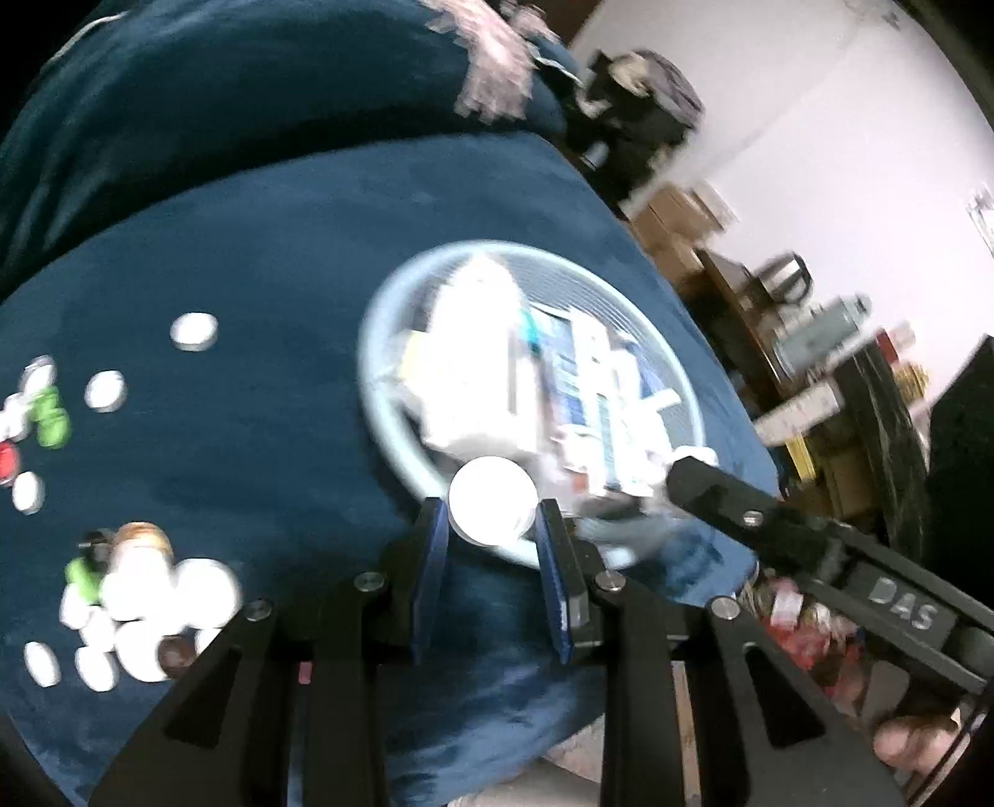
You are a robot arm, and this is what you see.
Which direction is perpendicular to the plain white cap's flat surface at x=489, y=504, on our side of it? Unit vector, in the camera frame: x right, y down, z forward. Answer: (0.15, -0.42, -0.89)
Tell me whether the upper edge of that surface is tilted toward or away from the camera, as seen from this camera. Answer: Away.
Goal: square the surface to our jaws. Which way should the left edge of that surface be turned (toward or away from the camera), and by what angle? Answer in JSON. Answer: {"turn": "away", "degrees": 7}
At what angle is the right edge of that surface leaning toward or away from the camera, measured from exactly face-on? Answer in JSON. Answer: {"direction": "away", "degrees": 7}
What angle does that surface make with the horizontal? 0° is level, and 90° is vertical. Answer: 15°.
